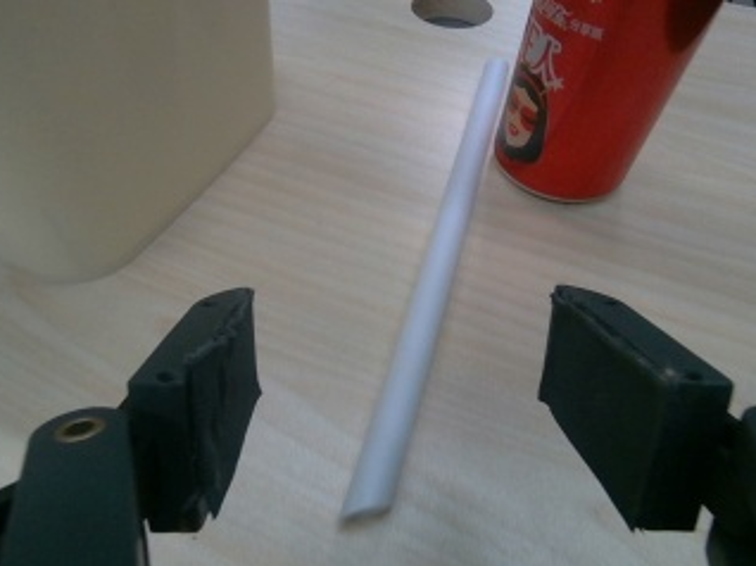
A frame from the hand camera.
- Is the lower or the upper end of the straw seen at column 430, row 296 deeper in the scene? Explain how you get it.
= Ends: upper column 499, row 58; lower column 362, row 528
Axis, lower to upper (right, down, forward): (0.28, -0.77, 0.57)
Result: the upper end
